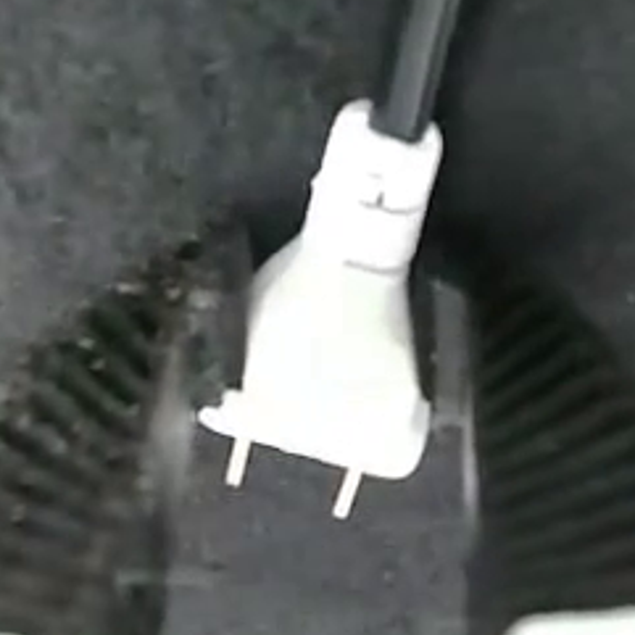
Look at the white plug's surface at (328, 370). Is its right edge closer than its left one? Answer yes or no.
yes
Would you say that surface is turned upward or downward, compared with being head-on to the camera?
downward
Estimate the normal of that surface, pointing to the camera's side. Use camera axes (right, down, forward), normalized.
x=-0.27, y=0.41, z=-0.87
